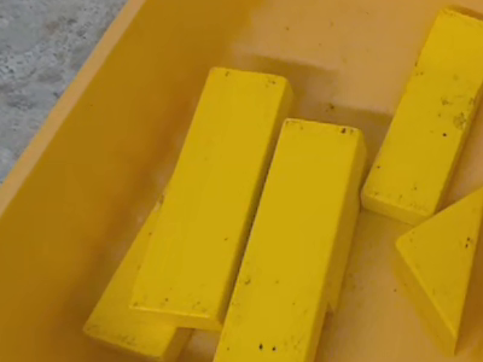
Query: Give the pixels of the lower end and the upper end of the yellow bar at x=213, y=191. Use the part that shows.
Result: x=165, y=322 and x=257, y=69
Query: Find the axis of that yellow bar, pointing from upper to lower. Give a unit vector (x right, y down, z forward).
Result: [-0.29, 0.89, -0.34]
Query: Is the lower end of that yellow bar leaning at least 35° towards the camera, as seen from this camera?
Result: no
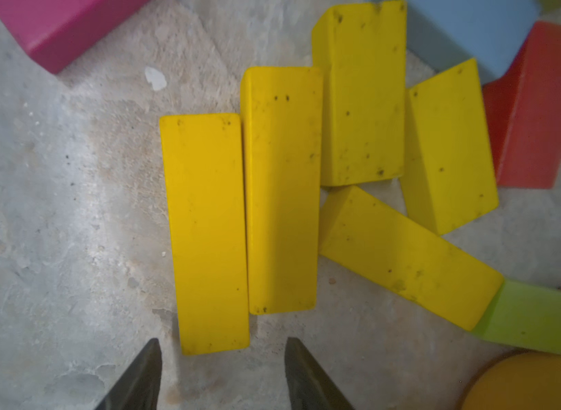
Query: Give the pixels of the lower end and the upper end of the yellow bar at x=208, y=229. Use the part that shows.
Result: x=215, y=351 and x=201, y=114
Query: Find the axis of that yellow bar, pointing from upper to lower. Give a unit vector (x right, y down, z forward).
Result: [0.02, 0.99, 0.13]
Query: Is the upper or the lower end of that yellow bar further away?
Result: the lower end
